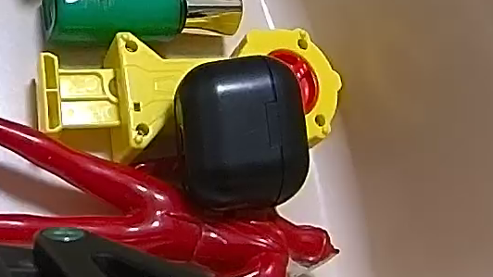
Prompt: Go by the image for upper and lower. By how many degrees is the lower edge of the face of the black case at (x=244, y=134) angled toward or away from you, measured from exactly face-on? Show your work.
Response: Normal (right, down, forward): x=0.32, y=-0.11, z=-0.94
Result: toward by 7°

